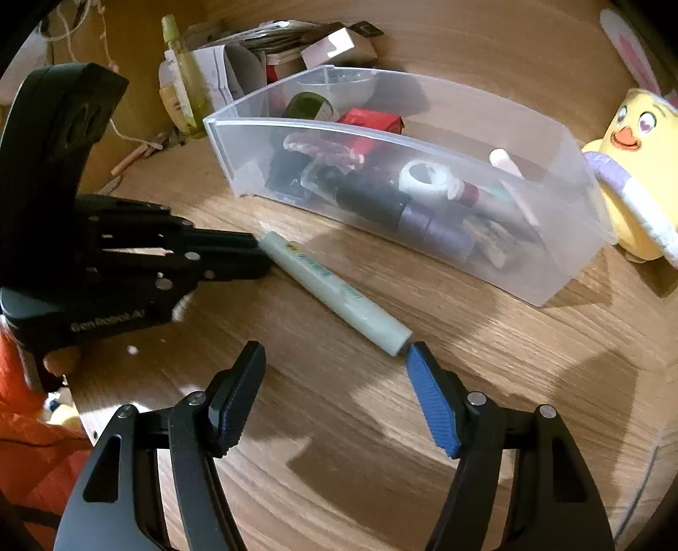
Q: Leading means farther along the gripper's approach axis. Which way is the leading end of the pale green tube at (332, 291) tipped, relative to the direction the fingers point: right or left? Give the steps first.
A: Ends: left (260, 235); right (404, 347)
Axis, right to left (right, down, forward): x=-0.72, y=-0.52, z=0.45
Fingers: x=-0.02, y=-0.23, z=0.97
Result: Left.
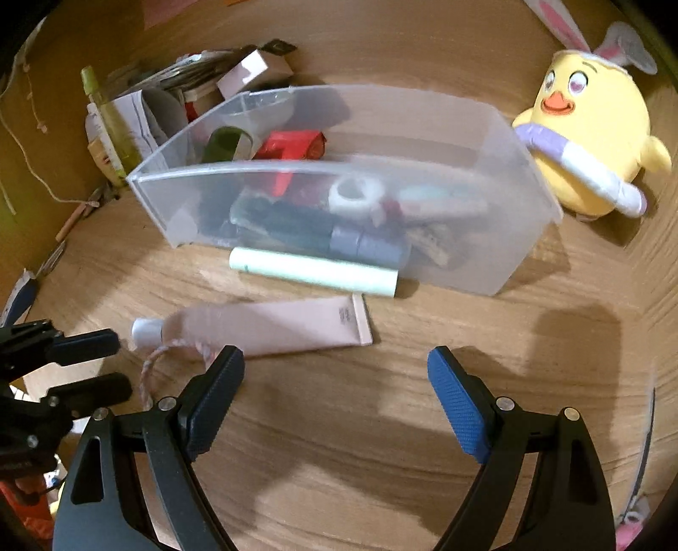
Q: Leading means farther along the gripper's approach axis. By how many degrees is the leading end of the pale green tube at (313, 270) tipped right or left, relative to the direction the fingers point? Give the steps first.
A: Ends: left (230, 256); right (396, 285)
Axis, right to left (right, down, forward): x=-0.96, y=-0.17, z=0.21
Fingers: x=-0.02, y=-0.23, z=0.97
Result: Left by 75°.
